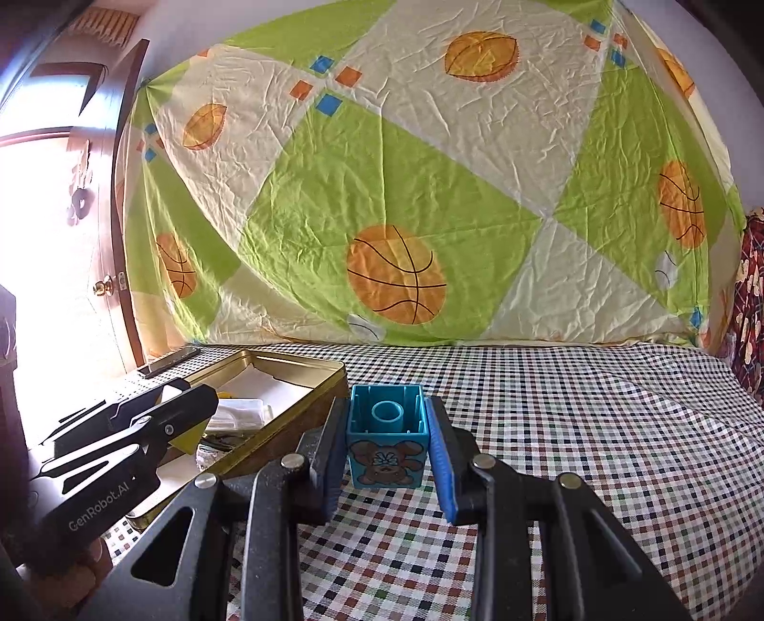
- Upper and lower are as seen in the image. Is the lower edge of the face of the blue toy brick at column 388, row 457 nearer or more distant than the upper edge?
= More distant.
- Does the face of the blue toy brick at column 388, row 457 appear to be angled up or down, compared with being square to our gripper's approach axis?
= Down.
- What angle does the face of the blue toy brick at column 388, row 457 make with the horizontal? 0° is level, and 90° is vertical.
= 83 degrees.
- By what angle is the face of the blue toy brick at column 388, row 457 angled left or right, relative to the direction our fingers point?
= Left by 2 degrees.
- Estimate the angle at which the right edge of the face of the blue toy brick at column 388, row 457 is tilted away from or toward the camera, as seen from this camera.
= Toward by 3 degrees.
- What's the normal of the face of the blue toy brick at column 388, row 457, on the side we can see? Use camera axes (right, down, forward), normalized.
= x=-0.05, y=0.36, z=-0.93
